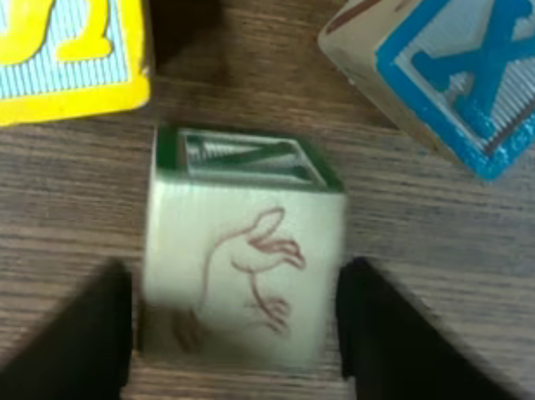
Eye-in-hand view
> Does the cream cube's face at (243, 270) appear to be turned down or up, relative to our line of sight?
Down
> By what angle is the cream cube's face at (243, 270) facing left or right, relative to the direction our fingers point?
Right by 6 deg
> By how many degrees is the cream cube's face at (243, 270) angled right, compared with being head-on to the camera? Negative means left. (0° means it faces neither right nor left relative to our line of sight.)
6
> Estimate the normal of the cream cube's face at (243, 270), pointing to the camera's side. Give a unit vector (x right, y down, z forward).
(0.13, 0.31, -0.94)
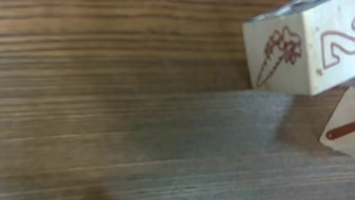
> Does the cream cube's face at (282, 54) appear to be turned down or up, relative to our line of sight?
Down
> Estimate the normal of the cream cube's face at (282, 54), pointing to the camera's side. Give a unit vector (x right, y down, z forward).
(-0.84, 0.35, -0.40)
